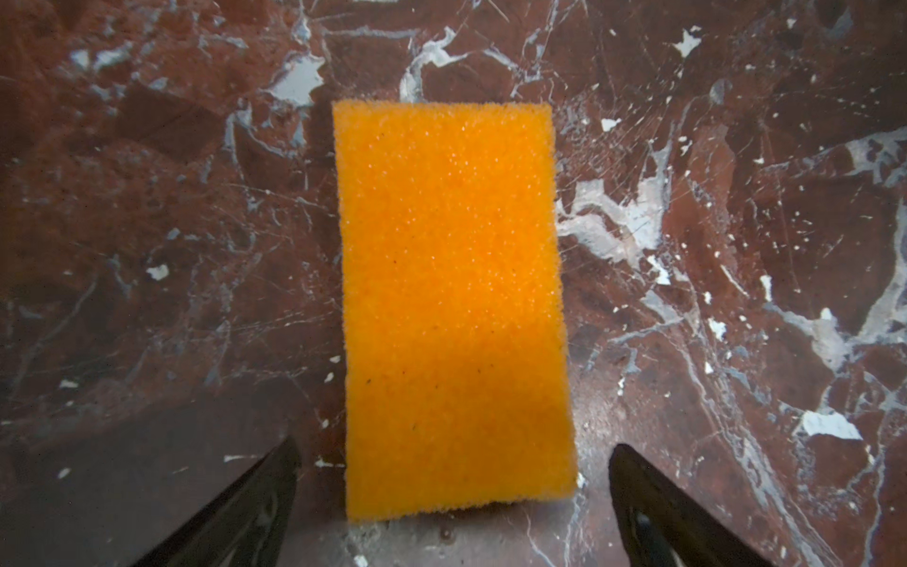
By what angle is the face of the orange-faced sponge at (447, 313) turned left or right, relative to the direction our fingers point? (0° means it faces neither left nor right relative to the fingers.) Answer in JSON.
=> {"direction": "right", "degrees": 7}
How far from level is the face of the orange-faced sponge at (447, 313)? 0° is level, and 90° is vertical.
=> 1 deg
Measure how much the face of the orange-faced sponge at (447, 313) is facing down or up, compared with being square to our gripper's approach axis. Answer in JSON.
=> {"direction": "up", "degrees": 30}
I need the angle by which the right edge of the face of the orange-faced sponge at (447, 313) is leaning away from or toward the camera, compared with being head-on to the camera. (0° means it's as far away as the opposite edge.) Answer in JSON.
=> {"direction": "away", "degrees": 6}
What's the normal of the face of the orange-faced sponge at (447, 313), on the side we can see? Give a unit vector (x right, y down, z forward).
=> (0.13, -0.05, -0.99)
